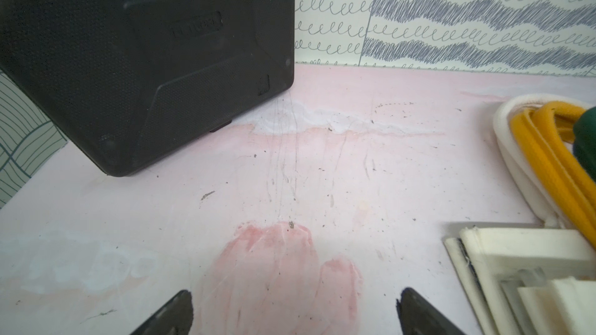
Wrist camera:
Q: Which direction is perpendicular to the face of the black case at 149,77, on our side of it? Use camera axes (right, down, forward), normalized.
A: (0.71, 0.54, -0.45)
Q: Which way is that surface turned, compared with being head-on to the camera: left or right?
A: right
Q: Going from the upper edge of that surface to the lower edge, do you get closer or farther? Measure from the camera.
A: farther
